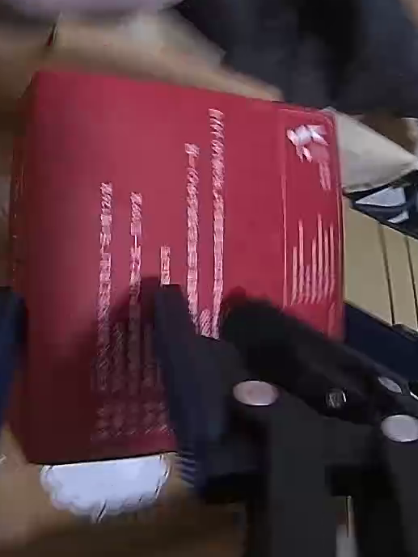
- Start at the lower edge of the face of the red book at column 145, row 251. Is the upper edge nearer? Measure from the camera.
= no
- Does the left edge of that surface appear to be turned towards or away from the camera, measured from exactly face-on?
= towards the camera
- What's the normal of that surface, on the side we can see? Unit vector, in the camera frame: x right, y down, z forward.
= (0.55, -0.09, -0.83)
